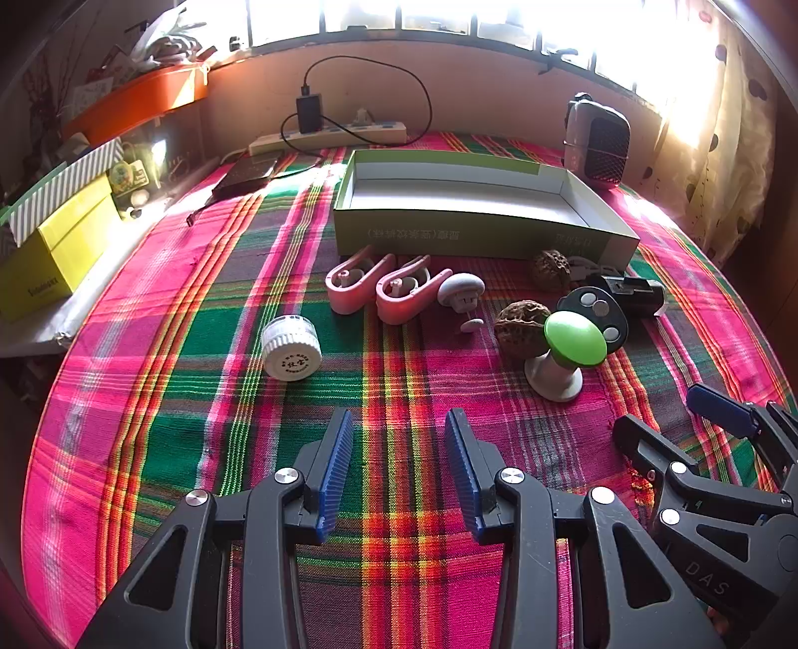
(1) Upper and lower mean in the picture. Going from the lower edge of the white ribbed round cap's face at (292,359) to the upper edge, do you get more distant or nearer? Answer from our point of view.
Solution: nearer
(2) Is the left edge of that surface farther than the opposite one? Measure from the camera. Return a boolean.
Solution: false
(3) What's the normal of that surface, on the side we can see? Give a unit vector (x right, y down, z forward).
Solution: [0.36, 0.65, -0.67]
